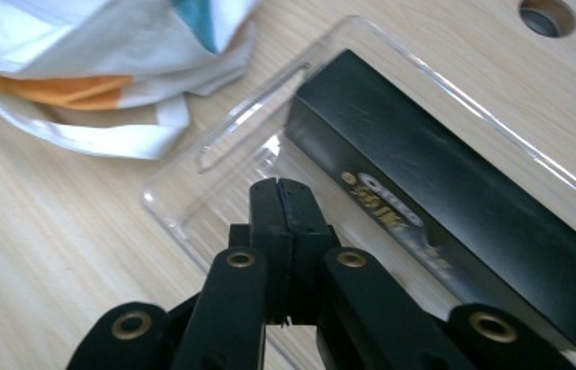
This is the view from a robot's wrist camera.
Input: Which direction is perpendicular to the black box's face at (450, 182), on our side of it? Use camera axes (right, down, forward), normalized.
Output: [0.11, -0.28, -0.96]
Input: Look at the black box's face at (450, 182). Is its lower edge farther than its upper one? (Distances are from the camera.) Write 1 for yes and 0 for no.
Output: 0
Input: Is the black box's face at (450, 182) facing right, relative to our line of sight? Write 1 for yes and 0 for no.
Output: 1
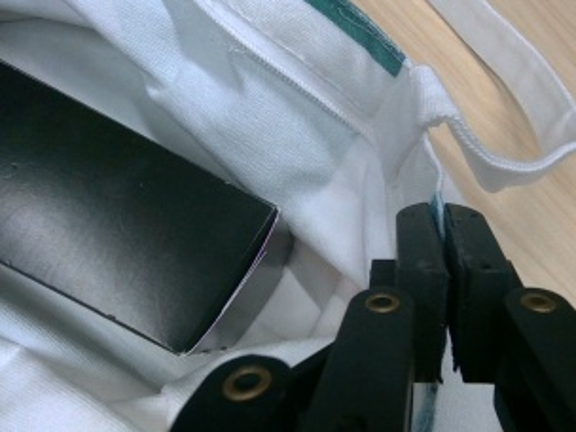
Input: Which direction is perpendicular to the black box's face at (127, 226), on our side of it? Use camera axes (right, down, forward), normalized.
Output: [-0.06, -0.27, -0.96]
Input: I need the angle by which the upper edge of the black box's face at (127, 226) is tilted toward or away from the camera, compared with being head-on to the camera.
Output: 16° away
